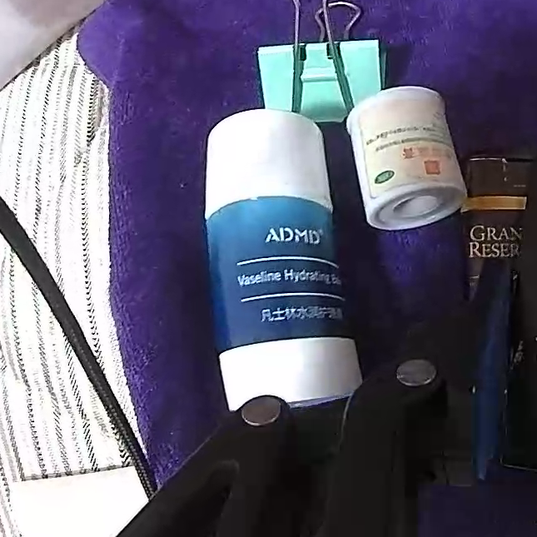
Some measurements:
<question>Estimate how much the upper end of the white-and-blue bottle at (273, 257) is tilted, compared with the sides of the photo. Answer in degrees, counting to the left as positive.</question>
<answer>5</answer>
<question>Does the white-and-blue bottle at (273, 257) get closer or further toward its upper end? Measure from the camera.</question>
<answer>further</answer>
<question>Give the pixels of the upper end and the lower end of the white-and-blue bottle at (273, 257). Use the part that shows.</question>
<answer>(268, 109) and (295, 403)</answer>
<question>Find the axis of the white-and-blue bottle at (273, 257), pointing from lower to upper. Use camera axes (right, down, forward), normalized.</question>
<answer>(-0.07, -0.96, 0.28)</answer>
